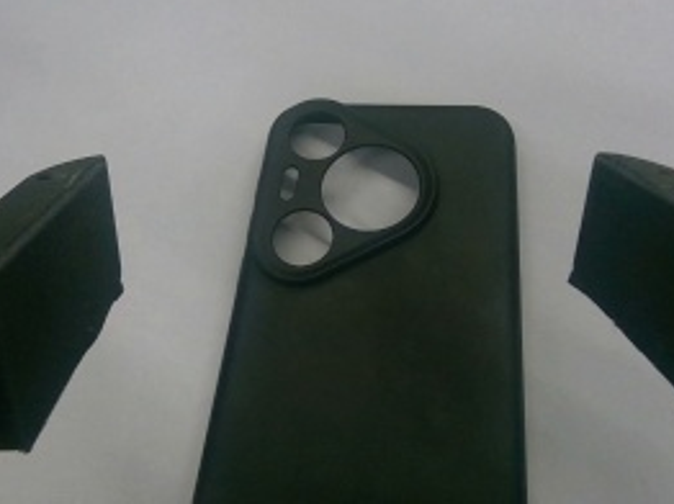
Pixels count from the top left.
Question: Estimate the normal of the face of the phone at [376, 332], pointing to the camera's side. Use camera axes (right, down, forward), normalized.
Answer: (-0.11, -0.39, -0.91)

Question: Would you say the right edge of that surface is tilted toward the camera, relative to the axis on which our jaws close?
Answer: yes

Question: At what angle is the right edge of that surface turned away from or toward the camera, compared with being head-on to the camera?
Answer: toward by 3°

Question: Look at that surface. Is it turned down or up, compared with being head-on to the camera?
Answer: up

